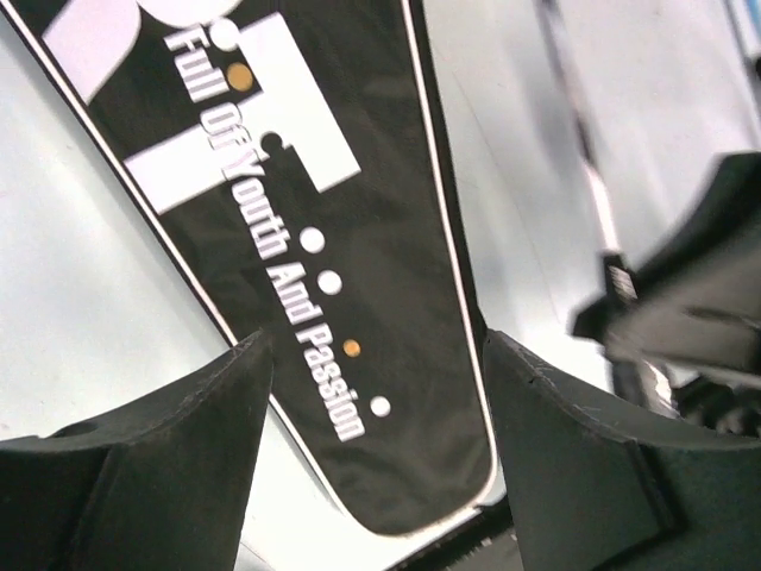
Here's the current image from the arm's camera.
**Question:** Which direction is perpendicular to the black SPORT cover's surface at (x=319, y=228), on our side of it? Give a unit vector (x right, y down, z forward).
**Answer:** (0.16, 0.16, -0.97)

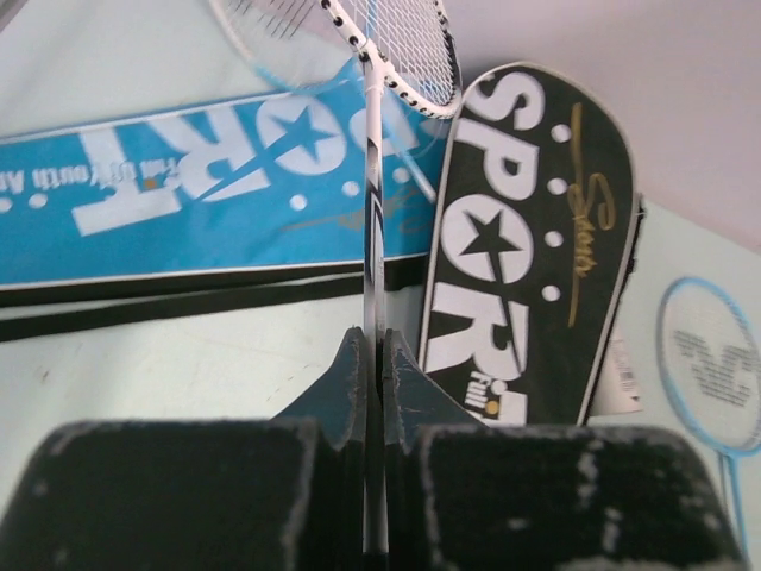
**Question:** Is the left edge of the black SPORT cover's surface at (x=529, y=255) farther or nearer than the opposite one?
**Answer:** Nearer

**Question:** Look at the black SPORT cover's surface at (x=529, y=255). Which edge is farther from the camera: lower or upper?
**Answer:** Upper

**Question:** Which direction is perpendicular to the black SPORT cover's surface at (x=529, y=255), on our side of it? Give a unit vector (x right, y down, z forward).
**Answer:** (0.26, -0.28, -0.92)

